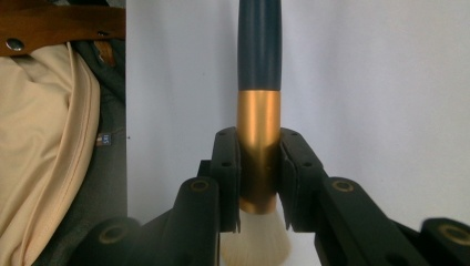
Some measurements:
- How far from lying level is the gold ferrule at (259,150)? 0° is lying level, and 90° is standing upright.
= 14°.
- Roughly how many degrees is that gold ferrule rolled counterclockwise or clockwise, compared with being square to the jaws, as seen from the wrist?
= 1° clockwise.
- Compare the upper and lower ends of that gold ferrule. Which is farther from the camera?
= Lower.
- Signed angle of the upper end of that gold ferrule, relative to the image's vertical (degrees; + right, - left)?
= 1
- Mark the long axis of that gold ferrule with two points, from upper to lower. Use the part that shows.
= (260,90) and (257,212)
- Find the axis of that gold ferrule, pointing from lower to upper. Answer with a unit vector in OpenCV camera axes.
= x=0.01, y=-1.00, z=-0.09
